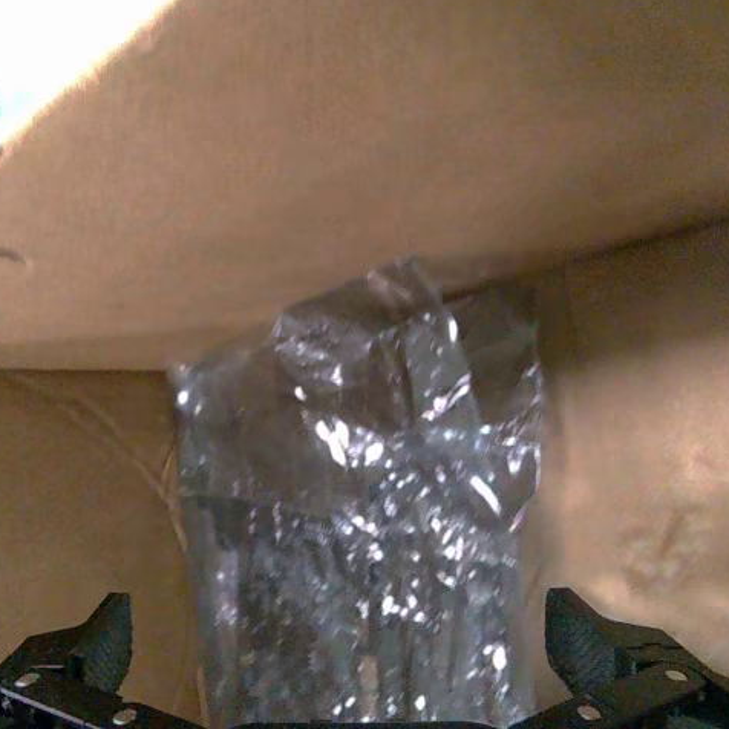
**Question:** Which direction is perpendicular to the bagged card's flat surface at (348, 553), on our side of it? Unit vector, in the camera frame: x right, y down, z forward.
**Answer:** [-0.51, -0.03, -0.86]

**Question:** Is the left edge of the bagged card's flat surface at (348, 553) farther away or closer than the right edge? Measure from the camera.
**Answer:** Farther away.

